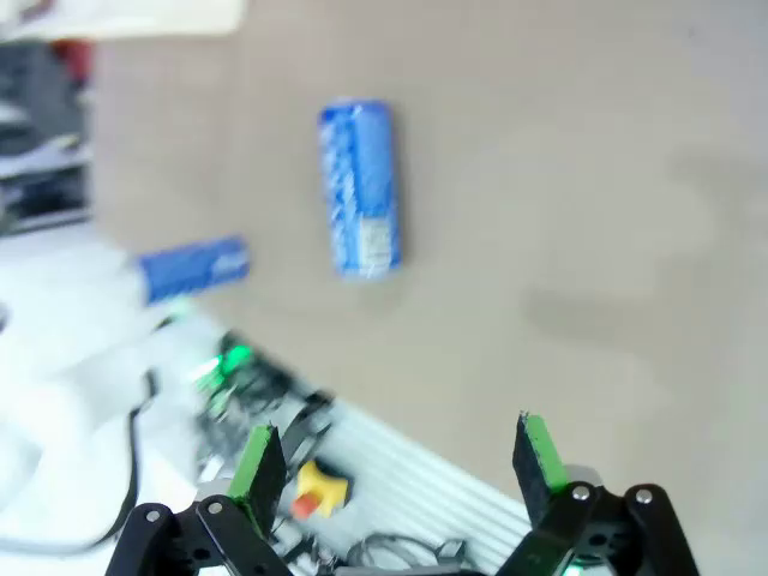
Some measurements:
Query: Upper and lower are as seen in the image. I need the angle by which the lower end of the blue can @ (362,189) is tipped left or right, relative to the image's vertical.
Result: Right by 3°
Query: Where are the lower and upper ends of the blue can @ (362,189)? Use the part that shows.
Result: (367,278) and (356,100)
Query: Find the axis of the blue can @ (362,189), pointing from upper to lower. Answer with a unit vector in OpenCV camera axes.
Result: x=0.05, y=0.96, z=0.27
